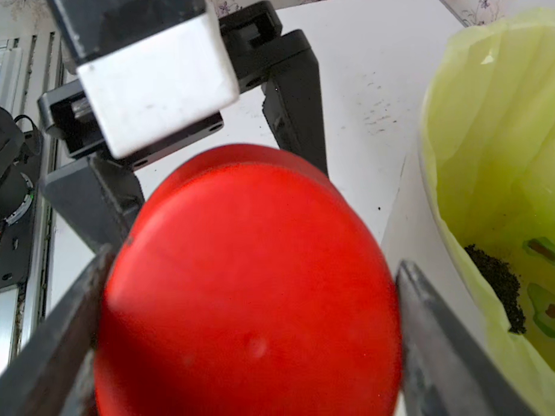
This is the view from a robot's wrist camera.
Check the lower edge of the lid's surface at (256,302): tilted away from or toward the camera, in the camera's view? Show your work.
Normal (right, down, forward): [0.09, 0.21, -0.97]
Result: away
